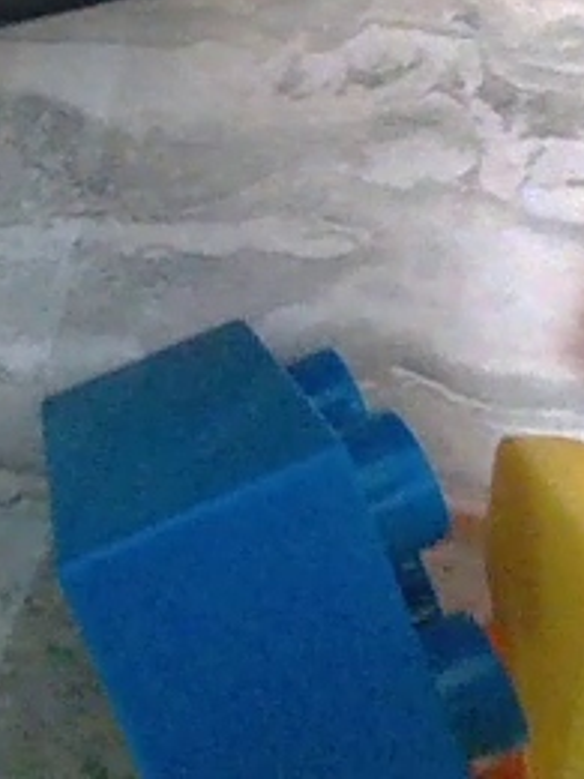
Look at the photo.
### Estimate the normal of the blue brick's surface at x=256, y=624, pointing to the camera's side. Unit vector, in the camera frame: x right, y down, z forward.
x=0.16, y=0.29, z=-0.94

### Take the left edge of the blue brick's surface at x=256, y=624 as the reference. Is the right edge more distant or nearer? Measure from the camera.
More distant

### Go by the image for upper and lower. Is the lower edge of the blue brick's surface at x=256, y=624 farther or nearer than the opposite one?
Farther

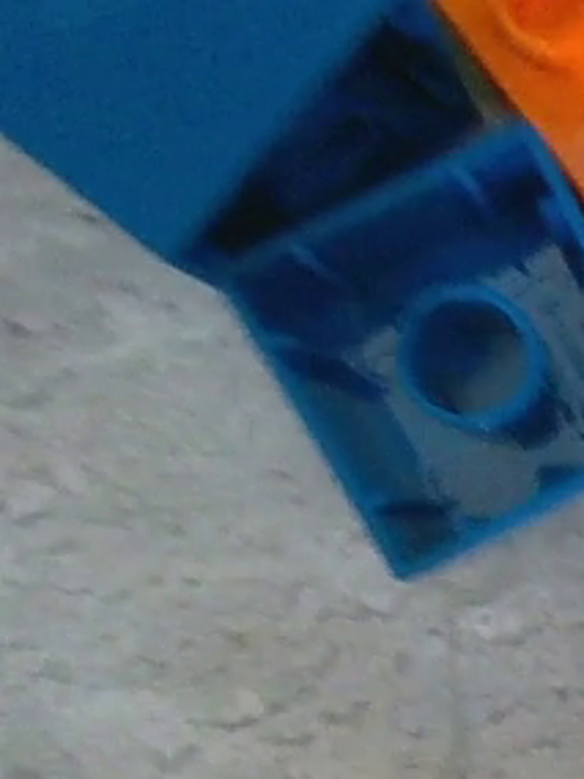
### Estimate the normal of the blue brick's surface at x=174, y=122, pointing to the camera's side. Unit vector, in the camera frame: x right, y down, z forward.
x=-0.34, y=-0.09, z=-0.94

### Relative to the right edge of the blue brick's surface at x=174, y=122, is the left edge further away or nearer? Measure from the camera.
Further away

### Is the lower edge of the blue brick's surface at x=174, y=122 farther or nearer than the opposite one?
Nearer

